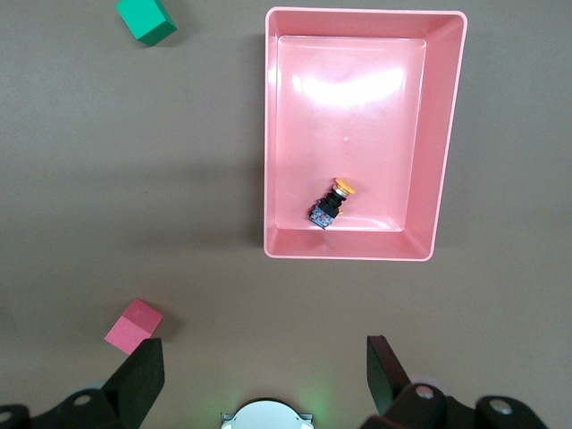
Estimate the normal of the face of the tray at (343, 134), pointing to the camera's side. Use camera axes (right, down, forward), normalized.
(-0.03, 0.29, -0.96)
